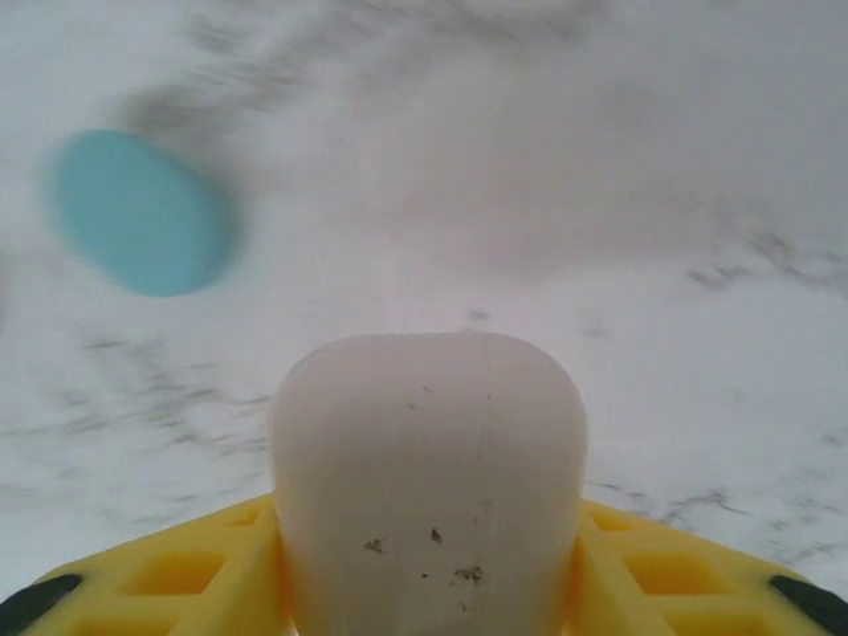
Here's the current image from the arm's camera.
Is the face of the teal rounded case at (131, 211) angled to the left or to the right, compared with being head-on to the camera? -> to the left
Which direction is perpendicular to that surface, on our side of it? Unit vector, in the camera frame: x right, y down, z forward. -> (-0.18, 0.13, -0.98)
